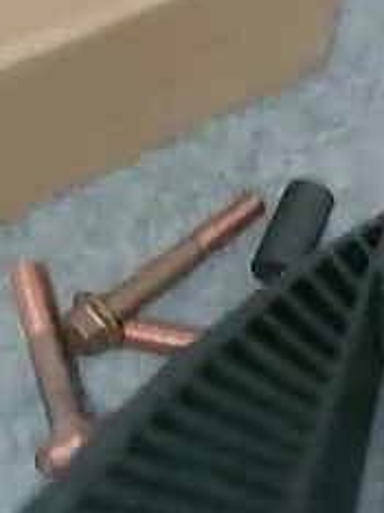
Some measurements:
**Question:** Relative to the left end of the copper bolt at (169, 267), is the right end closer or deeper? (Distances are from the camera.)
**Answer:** Deeper.

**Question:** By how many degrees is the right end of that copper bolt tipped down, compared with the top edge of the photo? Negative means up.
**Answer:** -36

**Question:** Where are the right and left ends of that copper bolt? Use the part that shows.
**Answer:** (261, 199) and (69, 341)

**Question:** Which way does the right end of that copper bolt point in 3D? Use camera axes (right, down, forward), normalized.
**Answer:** (0.71, -0.53, 0.46)

